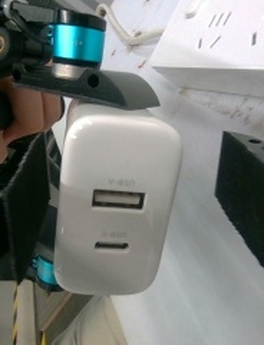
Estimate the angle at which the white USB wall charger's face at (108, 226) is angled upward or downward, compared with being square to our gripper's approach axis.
1 deg down.

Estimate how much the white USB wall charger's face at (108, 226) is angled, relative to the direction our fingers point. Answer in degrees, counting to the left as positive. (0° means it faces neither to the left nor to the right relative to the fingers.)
-2

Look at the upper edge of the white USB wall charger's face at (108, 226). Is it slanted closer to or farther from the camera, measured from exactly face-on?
Closer.

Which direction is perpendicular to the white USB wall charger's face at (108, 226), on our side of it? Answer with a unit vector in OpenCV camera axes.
[0.11, 0.32, -0.94]

